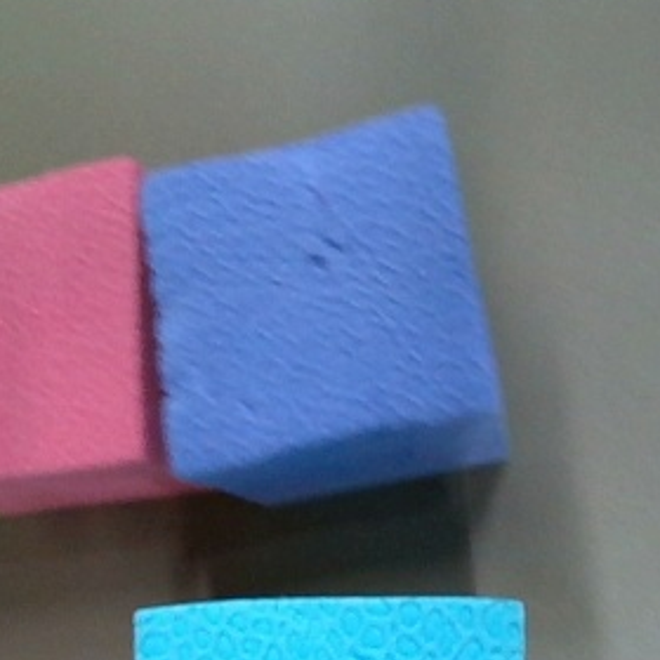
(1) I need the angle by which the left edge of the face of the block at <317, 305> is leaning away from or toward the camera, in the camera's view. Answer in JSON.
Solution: {"direction": "away", "degrees": 12}
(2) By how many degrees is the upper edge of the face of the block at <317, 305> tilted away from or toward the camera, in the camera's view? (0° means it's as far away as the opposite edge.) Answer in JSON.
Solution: {"direction": "away", "degrees": 16}
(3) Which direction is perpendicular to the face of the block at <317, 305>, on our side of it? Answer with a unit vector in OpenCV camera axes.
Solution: (-0.19, -0.25, -0.95)
